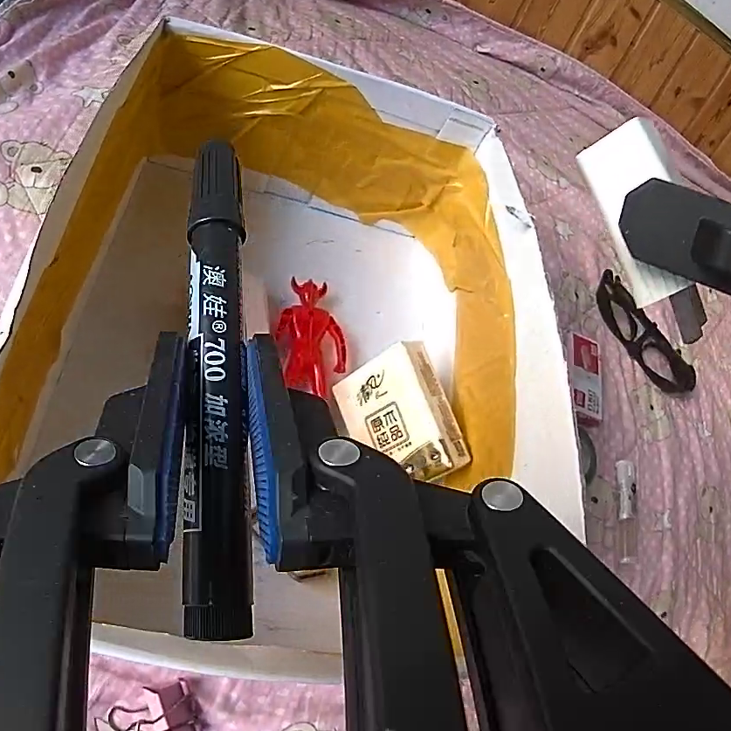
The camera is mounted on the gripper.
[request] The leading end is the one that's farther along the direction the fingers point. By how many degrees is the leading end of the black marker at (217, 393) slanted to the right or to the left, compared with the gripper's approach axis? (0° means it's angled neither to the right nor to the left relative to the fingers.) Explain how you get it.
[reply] Ends: upper (215, 141); lower (219, 640)
Axis, lower to upper (right, down, forward): x=-0.15, y=-0.92, z=0.36
Fingers: x=-0.27, y=-0.53, z=0.81
Result: 0 degrees
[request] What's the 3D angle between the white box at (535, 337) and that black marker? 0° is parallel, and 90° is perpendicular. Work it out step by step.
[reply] Ends: upper (491, 132); lower (548, 546)
Axis, lower to upper (right, down, forward): x=0.03, y=-0.90, z=0.44
Other ends: upper (215, 141); lower (219, 640)
Other axis, lower to upper: x=-0.15, y=-0.92, z=0.36
Result: 11 degrees
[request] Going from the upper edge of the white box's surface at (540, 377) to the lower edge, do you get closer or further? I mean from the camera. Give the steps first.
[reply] Normal (right, down, forward): x=-0.93, y=-0.19, z=-0.32
Result: closer
